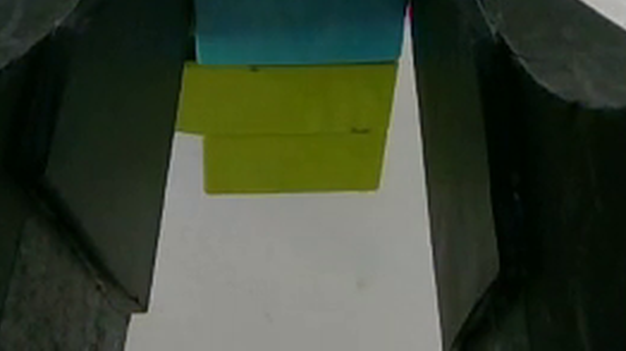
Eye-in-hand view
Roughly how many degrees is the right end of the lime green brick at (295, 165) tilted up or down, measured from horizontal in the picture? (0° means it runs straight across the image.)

2 degrees up

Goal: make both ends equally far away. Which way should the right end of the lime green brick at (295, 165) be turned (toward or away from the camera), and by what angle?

turn it 2 degrees toward the camera

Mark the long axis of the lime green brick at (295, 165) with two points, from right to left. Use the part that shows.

(387, 162) and (203, 167)

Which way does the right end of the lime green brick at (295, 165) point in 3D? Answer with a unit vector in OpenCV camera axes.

[1.00, -0.03, 0.06]

